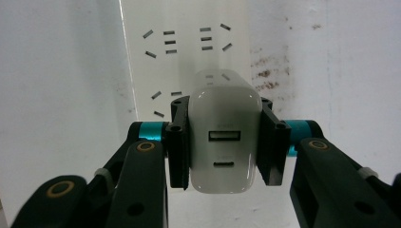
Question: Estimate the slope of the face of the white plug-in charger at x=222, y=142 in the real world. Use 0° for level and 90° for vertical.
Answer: 10 deg

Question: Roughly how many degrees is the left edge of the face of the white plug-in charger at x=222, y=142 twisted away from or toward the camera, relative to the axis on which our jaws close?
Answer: 0 deg

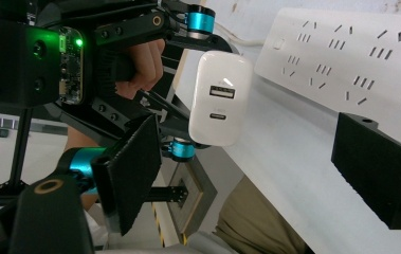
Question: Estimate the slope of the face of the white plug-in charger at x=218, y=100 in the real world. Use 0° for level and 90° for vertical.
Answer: 54 deg

